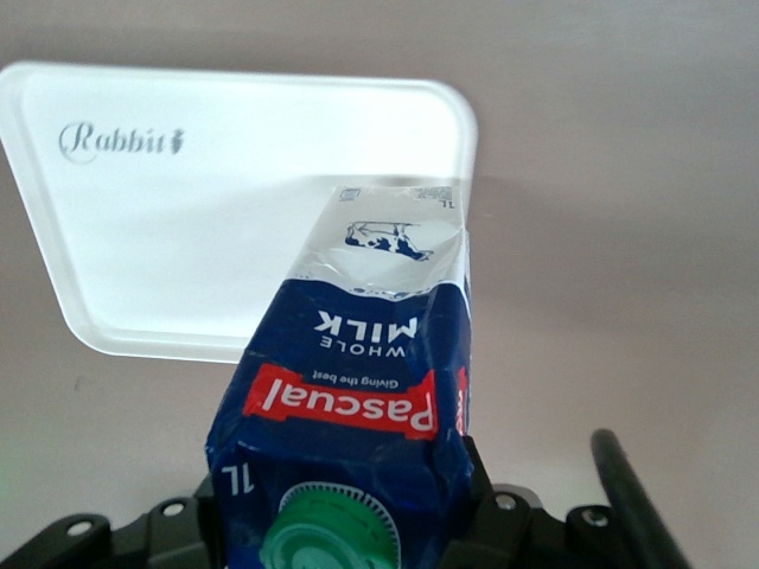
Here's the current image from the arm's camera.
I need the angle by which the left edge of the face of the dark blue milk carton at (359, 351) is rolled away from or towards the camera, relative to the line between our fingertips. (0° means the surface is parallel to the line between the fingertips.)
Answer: towards by 1 degree
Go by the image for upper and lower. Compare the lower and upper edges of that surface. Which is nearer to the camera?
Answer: lower
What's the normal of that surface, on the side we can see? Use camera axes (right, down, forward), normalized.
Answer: x=0.01, y=-0.85, z=-0.53
